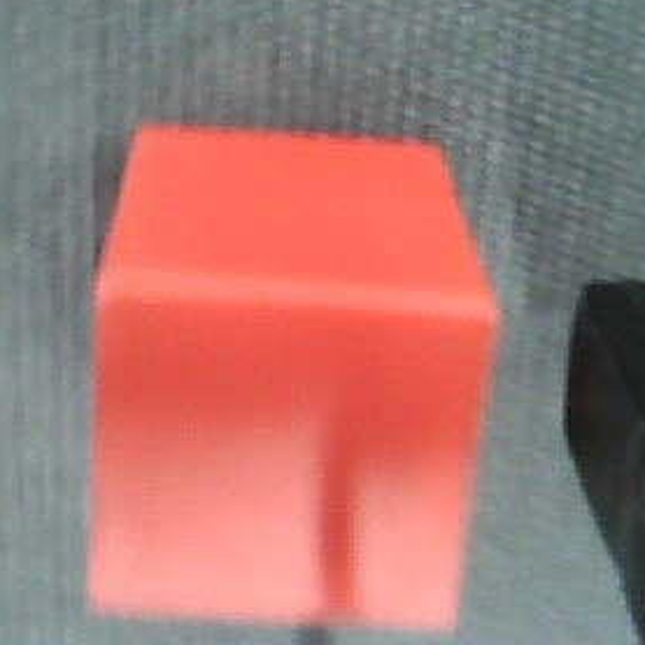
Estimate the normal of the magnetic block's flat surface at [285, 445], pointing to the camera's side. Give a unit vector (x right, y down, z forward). (0.04, 0.48, -0.88)
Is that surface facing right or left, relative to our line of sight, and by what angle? 0 degrees.
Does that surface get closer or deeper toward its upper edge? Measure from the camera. Closer.
